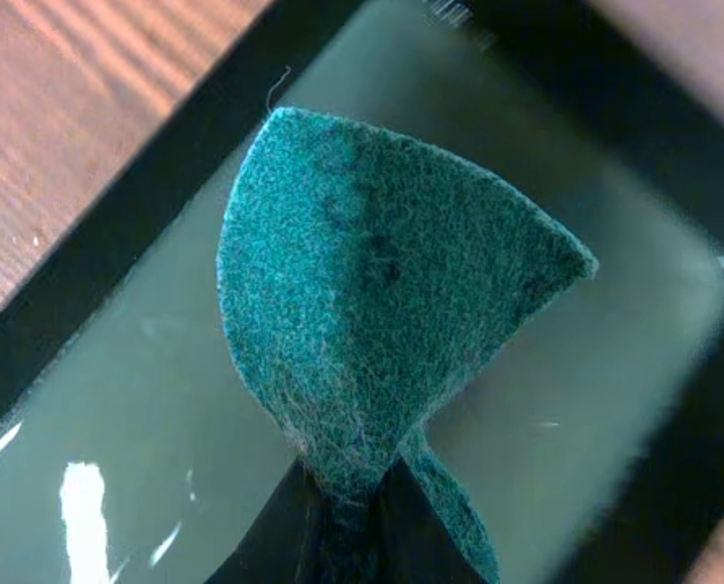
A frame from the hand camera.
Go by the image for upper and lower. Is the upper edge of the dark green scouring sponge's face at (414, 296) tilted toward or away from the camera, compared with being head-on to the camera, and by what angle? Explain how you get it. Normal (right, down, forward): (0.14, -0.18, -0.97)
Result: 10° away from the camera
